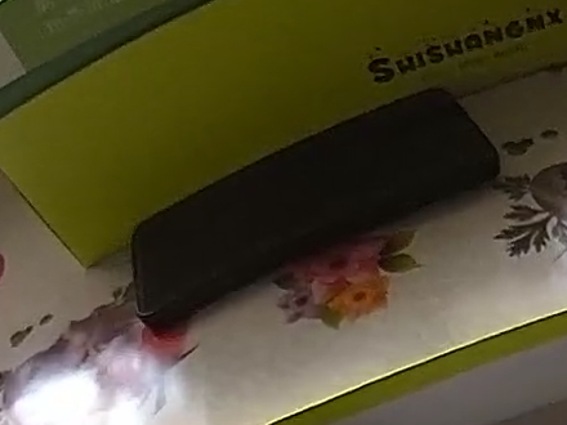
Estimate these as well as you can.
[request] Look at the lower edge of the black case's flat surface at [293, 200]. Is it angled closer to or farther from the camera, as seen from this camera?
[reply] closer to the camera
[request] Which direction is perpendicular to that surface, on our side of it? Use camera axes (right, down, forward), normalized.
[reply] x=-0.41, y=-0.71, z=-0.57
